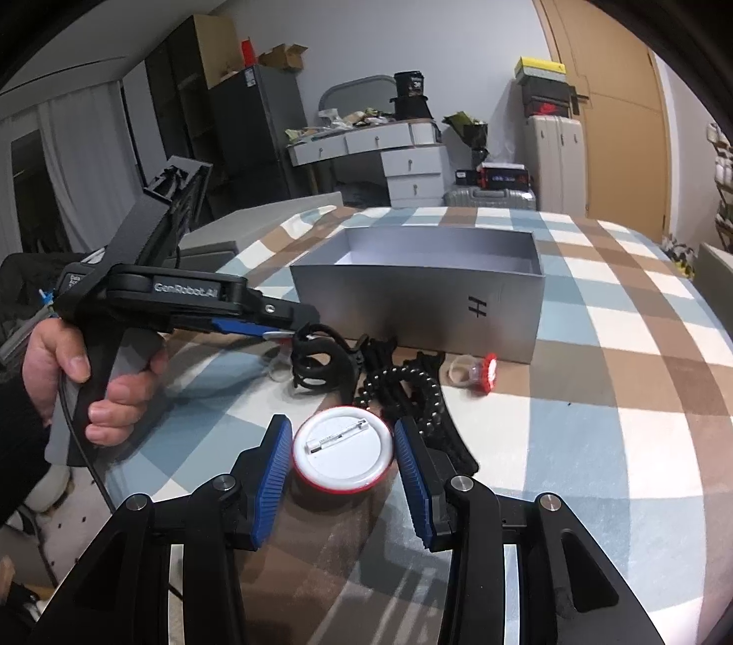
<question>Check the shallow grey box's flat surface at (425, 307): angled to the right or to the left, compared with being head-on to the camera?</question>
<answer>to the left</answer>
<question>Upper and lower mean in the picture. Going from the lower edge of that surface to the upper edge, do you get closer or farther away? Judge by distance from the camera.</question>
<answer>closer</answer>
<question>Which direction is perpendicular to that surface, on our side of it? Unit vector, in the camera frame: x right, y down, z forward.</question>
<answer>x=-0.45, y=0.51, z=-0.73</answer>
